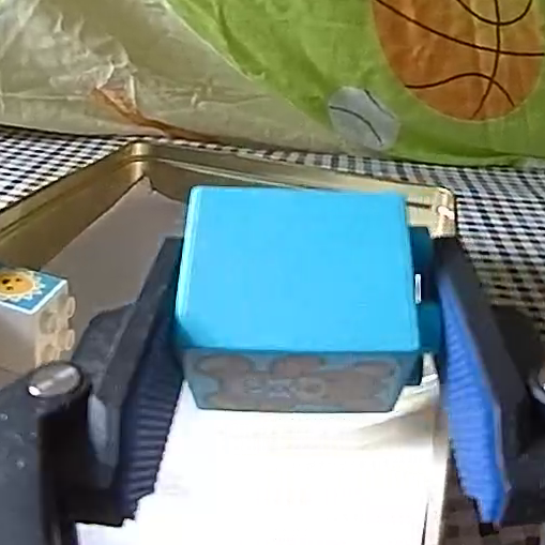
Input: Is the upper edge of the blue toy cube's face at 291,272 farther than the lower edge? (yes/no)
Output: Yes.
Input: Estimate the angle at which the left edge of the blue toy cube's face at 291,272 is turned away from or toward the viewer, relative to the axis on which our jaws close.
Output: 0 degrees.
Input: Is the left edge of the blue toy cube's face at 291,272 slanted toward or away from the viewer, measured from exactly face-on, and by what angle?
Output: 0 degrees.
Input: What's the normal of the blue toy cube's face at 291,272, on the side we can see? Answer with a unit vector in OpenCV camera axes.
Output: (-0.03, -0.51, -0.86)
